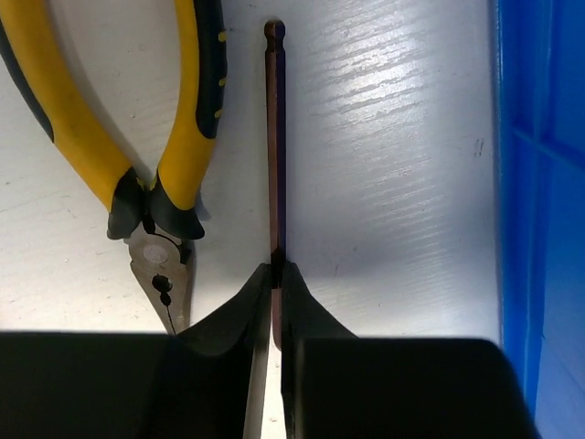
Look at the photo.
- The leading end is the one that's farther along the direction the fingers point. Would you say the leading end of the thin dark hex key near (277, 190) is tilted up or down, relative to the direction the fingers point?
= up
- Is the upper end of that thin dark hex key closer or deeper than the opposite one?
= closer
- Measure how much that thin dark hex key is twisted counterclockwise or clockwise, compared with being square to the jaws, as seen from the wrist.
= clockwise by 1°
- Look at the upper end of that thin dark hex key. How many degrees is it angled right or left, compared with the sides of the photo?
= 0°
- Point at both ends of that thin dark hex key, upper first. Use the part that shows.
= (276, 20) and (277, 348)
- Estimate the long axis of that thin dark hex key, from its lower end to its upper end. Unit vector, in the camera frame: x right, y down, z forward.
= x=0.02, y=-0.85, z=-0.53
